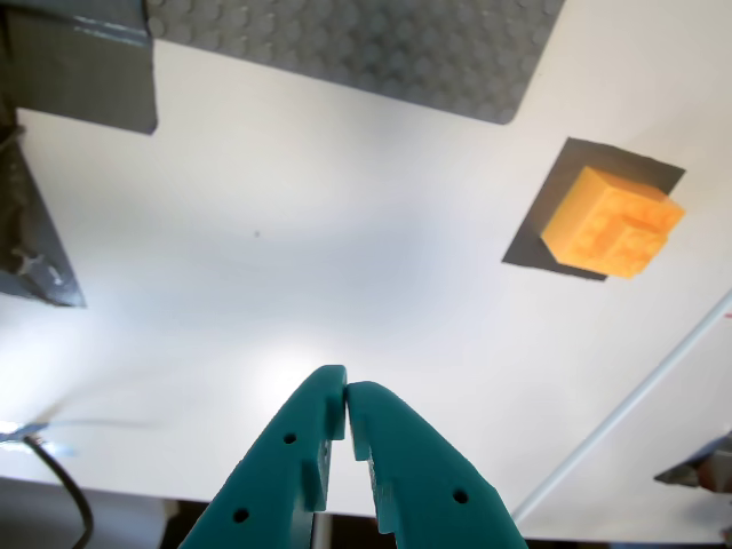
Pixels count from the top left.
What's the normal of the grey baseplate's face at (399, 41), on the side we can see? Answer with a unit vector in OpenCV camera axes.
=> (0.01, 0.64, -0.77)
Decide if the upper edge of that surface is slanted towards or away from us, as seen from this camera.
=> towards
